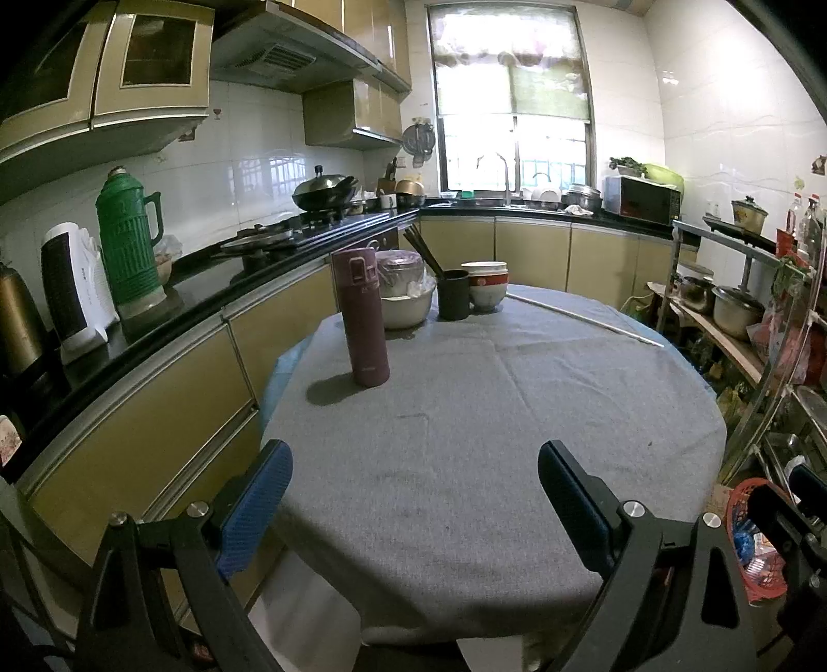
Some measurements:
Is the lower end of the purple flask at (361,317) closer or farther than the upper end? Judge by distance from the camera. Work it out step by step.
Ends: lower (374,387); upper (350,248)
Axis, upper to lower (right, down, forward): [0.08, 0.87, 0.48]
Result: farther
